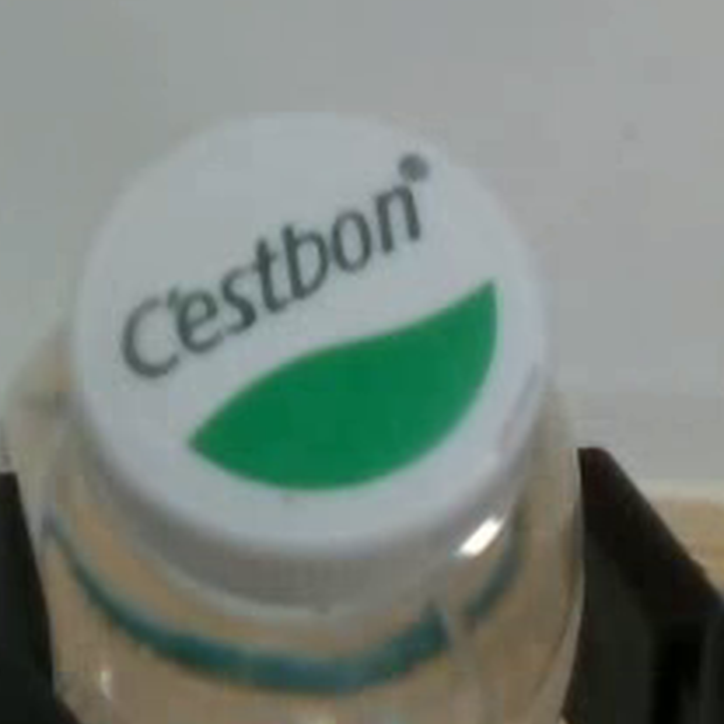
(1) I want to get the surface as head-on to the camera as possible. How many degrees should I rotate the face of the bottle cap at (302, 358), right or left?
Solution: 0 degrees.
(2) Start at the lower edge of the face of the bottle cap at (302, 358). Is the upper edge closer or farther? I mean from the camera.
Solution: Farther.
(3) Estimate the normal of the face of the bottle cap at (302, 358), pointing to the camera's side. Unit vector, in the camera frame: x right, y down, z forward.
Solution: x=0.03, y=-0.35, z=-0.93
